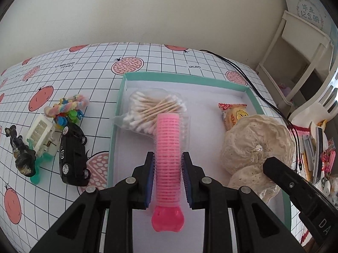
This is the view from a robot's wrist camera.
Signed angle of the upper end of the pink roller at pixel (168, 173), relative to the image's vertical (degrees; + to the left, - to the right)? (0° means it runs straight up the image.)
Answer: -1
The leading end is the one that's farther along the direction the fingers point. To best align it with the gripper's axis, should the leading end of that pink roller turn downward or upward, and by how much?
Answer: Turn it 55° downward
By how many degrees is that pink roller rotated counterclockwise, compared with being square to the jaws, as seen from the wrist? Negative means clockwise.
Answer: -1
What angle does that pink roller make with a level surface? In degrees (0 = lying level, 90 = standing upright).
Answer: 13°
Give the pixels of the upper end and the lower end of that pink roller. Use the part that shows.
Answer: (169, 113) and (166, 232)
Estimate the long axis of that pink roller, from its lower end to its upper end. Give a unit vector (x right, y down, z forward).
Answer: [0.01, -0.95, 0.31]
